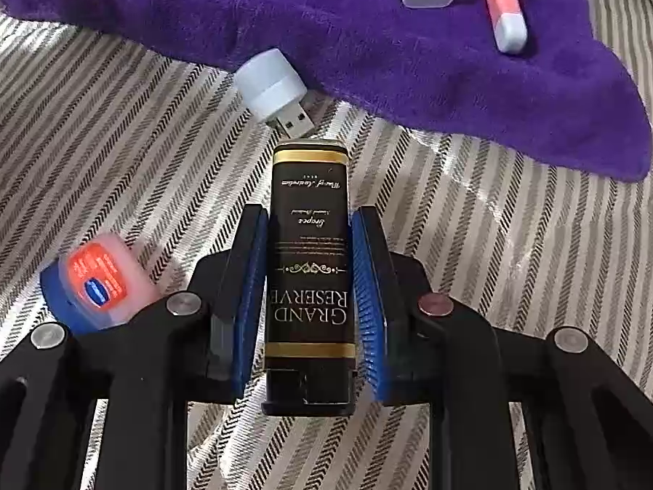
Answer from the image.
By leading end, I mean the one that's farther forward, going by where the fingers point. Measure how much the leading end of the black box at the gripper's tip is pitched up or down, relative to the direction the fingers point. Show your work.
Ends: upper 309,139; lower 309,417
Axis, lower to upper (right, down, forward): x=-0.02, y=-0.97, z=0.25
Fingers: x=-0.04, y=-0.54, z=0.84
Result: 43 degrees up
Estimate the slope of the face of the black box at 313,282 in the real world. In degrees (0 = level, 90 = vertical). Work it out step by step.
Normal (right, down, forward): x=0.02, y=-0.25, z=-0.97
Up: x=0.02, y=-0.28, z=-0.96
Result: 2 degrees
